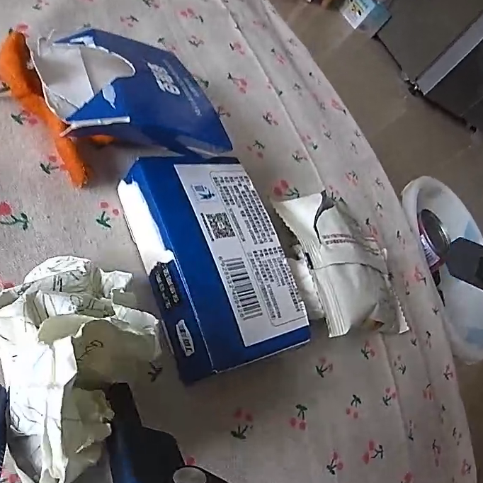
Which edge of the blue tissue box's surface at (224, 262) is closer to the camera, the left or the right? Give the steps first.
Normal (right, down, forward): [0.57, -0.44, -0.69]
Result: left
